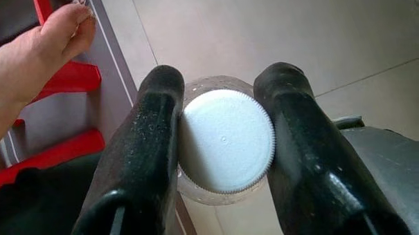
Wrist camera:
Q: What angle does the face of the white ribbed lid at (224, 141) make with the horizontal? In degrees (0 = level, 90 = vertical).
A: 11 deg.
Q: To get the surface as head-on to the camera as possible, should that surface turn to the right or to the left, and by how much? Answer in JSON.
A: {"turn": "right", "degrees": 4}
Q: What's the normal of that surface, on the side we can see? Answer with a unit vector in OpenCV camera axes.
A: (-0.12, 0.02, -0.99)
